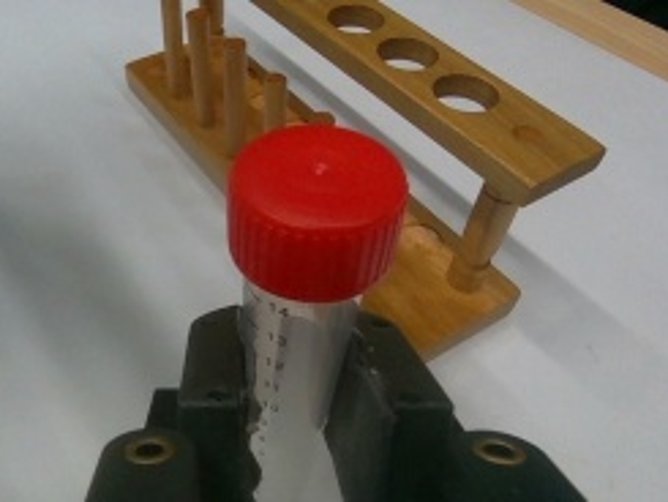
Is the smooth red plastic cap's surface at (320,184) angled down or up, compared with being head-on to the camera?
Up.
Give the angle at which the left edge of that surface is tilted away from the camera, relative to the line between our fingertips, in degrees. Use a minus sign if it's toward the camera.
1
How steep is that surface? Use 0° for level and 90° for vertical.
4 deg.
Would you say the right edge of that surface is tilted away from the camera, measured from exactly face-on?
Yep.
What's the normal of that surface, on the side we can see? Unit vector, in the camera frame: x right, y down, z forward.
[0.13, -0.64, -0.76]
